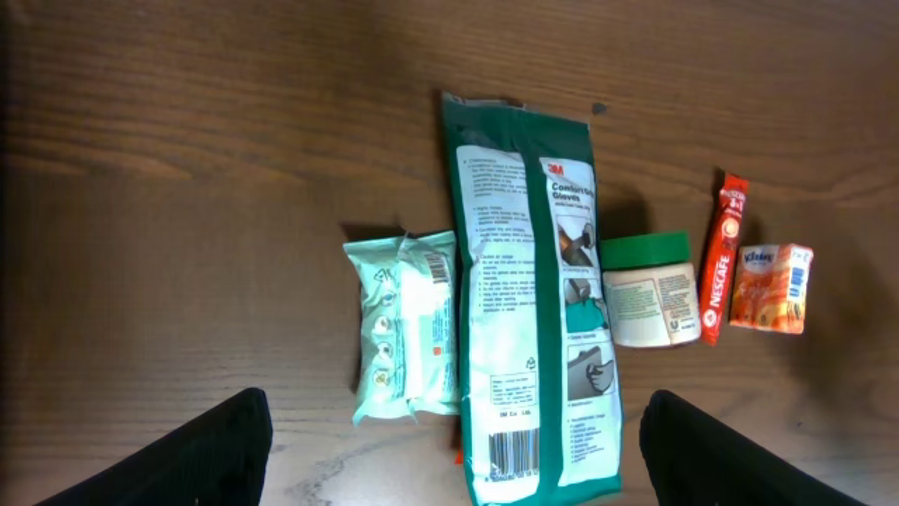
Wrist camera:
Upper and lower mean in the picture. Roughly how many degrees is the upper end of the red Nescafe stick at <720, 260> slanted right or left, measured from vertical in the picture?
11 deg right
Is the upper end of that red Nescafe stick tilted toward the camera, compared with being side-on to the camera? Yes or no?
no
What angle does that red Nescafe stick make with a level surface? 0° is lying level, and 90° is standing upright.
4 deg
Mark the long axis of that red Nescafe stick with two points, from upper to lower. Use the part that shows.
<737, 175> and <704, 343>
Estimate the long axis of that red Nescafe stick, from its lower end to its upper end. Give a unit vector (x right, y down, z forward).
x=0.24, y=-0.97, z=0.07
